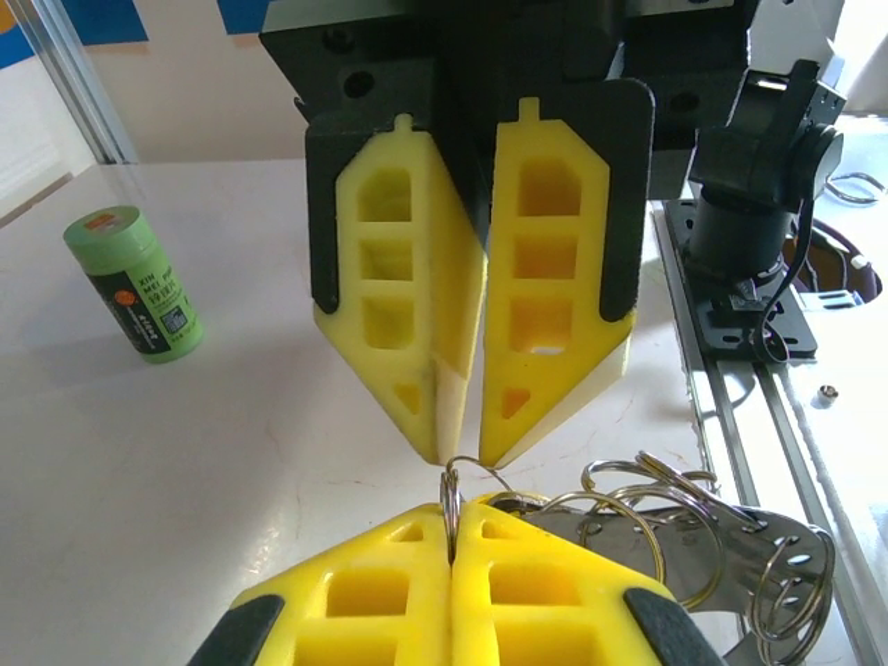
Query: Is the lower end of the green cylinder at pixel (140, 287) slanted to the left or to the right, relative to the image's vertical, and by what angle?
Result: Right by 30°
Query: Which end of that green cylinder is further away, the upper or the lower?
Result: Lower
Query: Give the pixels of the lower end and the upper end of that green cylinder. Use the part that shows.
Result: (180, 356) and (96, 211)
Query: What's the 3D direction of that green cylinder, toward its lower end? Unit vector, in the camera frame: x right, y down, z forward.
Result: (0.12, 0.75, 0.65)
